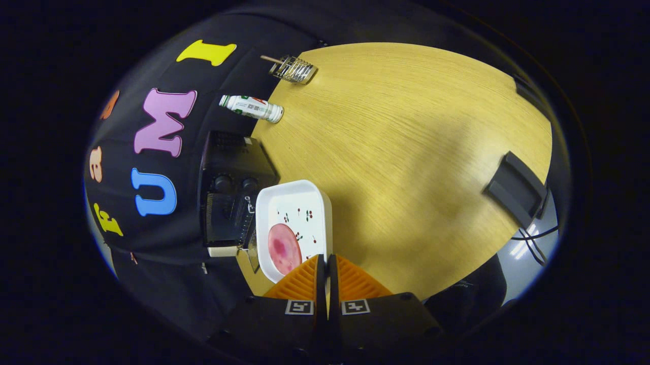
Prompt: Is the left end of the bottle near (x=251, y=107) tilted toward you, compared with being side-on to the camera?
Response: yes

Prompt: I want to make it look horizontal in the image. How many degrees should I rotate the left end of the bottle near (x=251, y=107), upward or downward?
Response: turn it downward by 15°

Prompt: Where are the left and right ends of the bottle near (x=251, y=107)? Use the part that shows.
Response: (x=220, y=100) and (x=282, y=116)

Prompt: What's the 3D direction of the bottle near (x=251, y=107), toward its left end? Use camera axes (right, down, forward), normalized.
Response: (-0.74, -0.12, -0.66)

